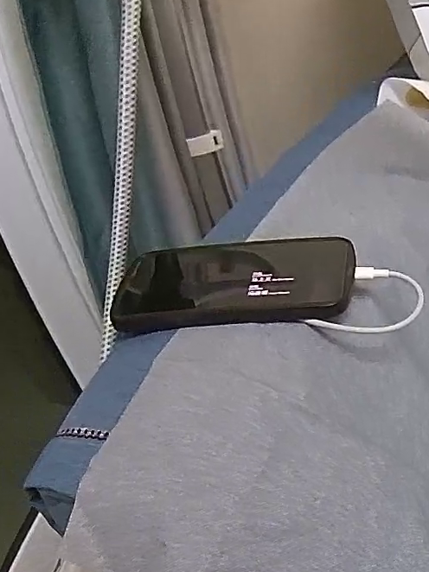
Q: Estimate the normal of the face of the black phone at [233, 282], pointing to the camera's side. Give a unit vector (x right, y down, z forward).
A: [-0.21, -0.78, -0.60]
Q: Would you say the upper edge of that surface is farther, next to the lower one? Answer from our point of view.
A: Yes
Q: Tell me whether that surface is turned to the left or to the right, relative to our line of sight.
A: Left
